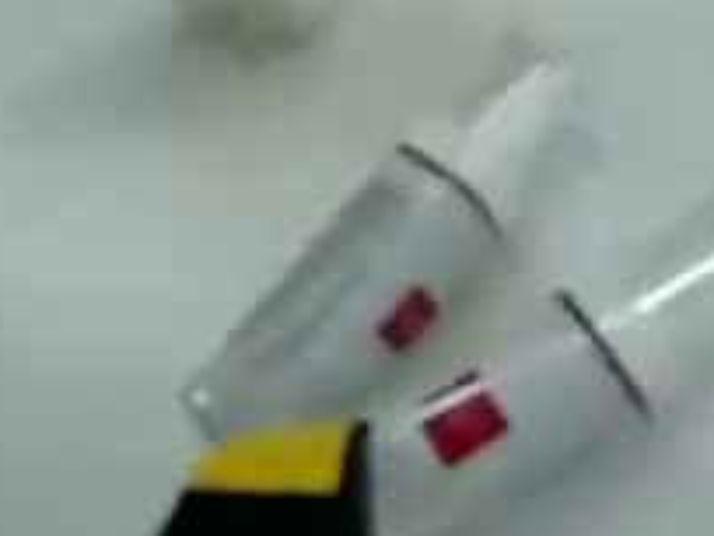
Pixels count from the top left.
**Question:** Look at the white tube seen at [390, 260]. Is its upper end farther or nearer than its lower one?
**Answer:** farther

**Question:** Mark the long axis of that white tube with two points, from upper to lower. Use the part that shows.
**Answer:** [569, 75] and [216, 443]

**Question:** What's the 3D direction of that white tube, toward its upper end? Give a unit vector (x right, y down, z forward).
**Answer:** x=0.69, y=-0.71, z=0.13

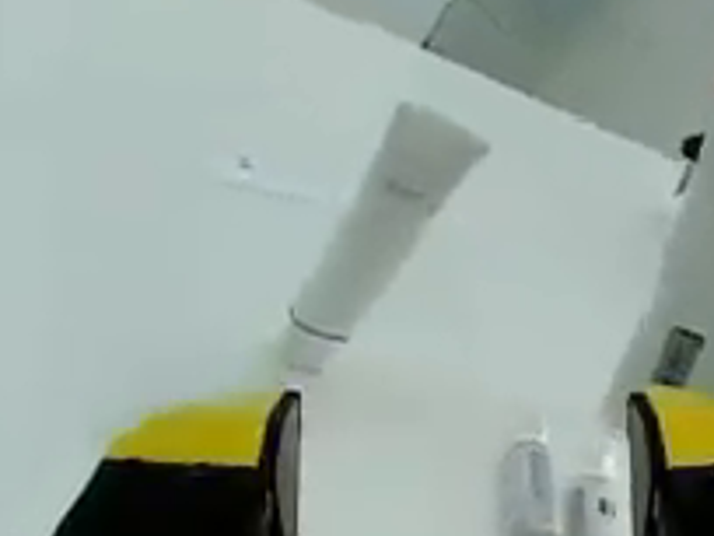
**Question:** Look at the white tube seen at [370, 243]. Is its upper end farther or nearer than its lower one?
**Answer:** nearer

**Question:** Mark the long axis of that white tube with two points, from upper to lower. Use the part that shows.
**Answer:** [447, 118] and [292, 368]

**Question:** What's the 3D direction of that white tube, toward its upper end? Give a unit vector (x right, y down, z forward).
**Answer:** x=0.47, y=-0.76, z=-0.45

